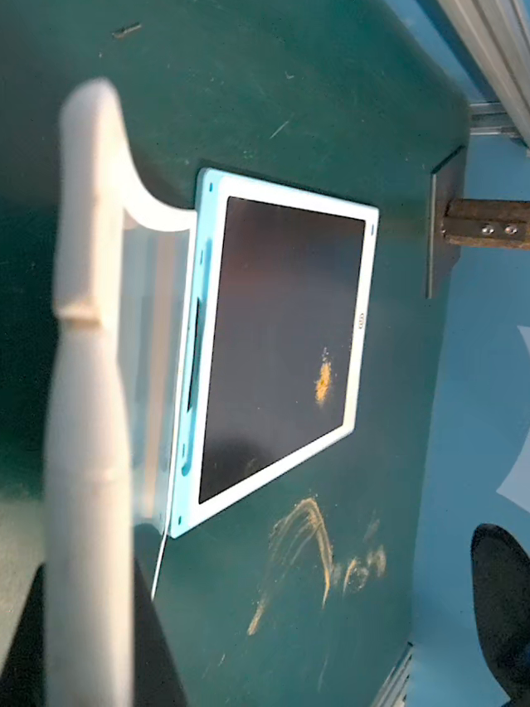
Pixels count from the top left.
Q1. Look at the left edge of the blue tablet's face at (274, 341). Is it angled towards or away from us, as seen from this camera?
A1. towards

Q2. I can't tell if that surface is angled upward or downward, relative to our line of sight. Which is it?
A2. down

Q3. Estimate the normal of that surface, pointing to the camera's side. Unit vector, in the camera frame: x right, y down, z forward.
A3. (0.88, 0.22, -0.42)

